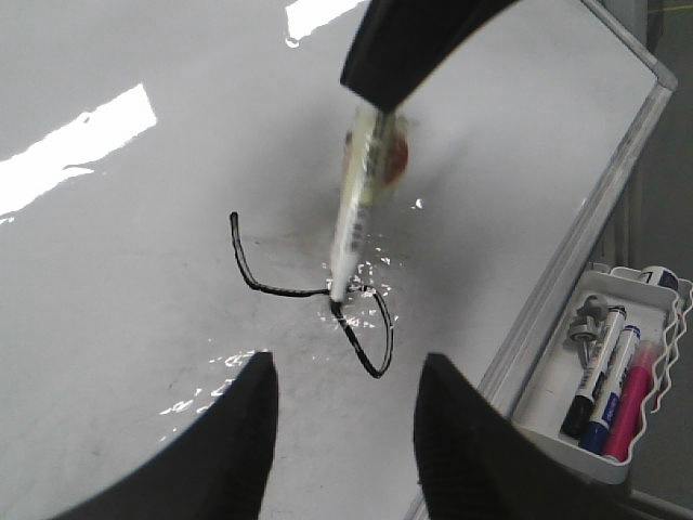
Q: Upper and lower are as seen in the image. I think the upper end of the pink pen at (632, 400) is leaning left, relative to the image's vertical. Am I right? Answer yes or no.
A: No
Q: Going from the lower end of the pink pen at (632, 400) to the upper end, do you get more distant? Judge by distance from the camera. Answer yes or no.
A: Yes
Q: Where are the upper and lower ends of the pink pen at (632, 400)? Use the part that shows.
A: (650, 341) and (613, 460)
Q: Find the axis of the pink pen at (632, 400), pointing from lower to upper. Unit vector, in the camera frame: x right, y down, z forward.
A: [0.56, -0.55, 0.61]
